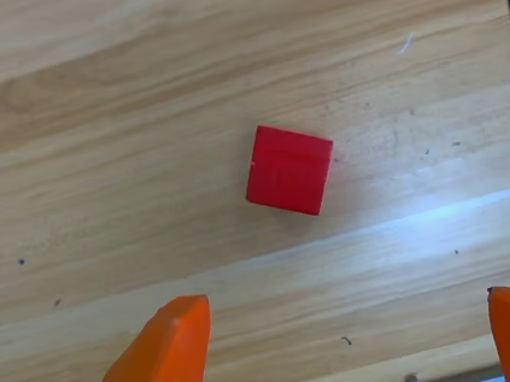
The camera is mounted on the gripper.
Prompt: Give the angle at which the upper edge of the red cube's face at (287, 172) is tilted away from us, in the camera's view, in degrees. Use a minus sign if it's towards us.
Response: -3

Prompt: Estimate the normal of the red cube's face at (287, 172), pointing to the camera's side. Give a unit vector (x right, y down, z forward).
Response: (-0.16, 0.09, -0.98)

